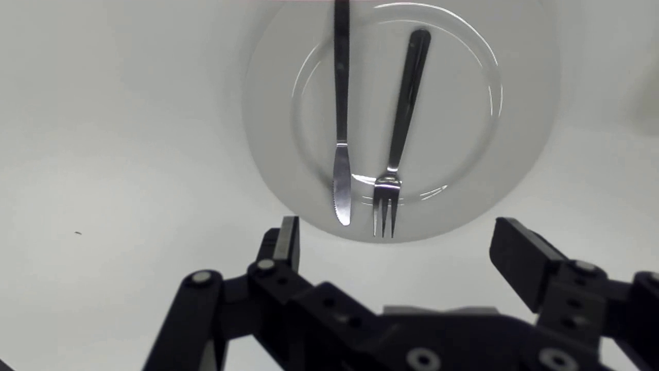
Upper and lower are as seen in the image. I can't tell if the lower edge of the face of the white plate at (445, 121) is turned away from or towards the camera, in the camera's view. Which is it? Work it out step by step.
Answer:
Normal (right, down, forward): x=-0.03, y=0.50, z=-0.86
Result: Away
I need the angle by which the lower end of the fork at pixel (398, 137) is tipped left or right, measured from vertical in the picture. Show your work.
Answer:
Ends: lower (376, 236); upper (423, 28)
Result: Left by 13 deg
